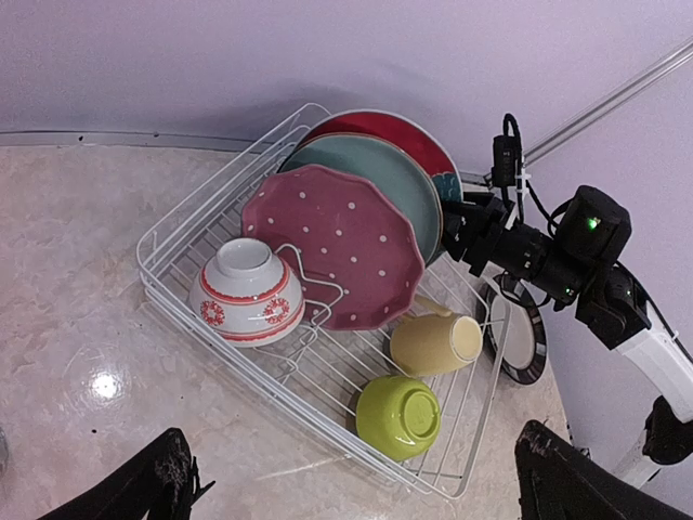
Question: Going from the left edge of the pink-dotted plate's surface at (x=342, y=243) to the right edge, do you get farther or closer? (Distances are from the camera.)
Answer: closer

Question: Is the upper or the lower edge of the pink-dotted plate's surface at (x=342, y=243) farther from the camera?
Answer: lower

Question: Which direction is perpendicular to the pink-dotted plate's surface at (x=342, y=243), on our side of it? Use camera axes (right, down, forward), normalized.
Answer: (-0.30, 0.53, -0.79)

